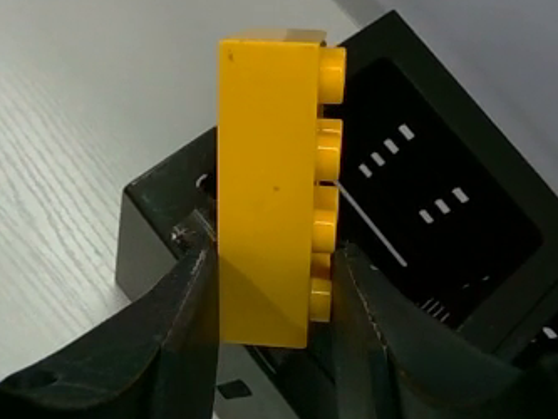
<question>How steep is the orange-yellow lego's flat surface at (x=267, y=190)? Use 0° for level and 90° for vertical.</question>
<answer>41 degrees</answer>
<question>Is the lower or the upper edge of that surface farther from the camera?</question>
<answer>lower</answer>
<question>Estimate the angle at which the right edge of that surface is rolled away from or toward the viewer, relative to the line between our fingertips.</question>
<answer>toward by 7 degrees</answer>
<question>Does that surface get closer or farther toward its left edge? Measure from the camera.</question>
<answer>farther</answer>
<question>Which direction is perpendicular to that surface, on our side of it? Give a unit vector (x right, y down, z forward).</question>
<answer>[-0.13, 0.30, -0.95]</answer>
